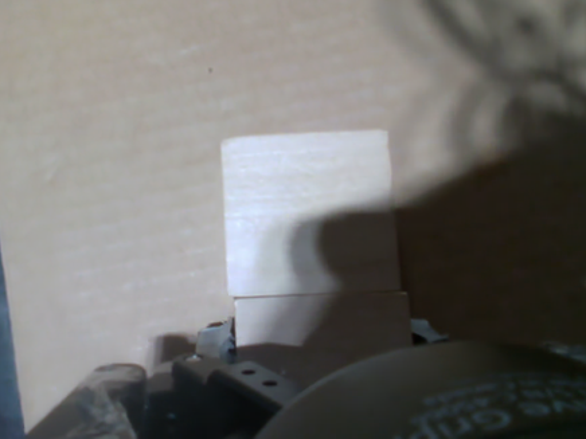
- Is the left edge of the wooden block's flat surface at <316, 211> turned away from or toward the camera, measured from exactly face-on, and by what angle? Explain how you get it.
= Normal (right, down, forward): x=0.04, y=-0.08, z=-1.00
Result: toward by 5 degrees
